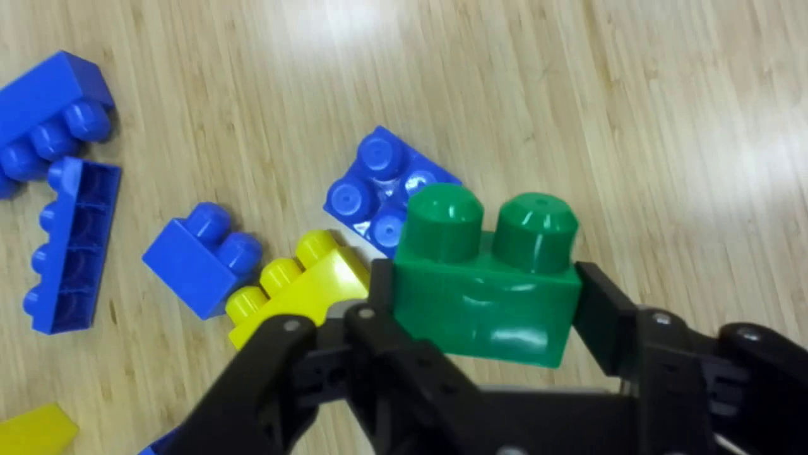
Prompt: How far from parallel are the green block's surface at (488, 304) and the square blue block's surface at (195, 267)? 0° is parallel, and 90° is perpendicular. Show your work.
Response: Normal (right, down, forward): (-0.11, 0.38, -0.92)
Other normal: (-0.22, 0.09, -0.97)
Result: 18 degrees

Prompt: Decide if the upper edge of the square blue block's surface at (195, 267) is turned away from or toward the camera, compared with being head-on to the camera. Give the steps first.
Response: Normal (right, down, forward): (-0.22, 0.09, -0.97)
Result: toward

